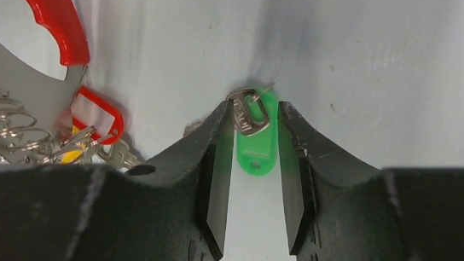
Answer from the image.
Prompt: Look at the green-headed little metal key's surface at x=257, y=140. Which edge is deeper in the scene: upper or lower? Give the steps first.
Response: Normal (right, down, forward): x=-0.22, y=0.36, z=-0.90
Result: the lower edge

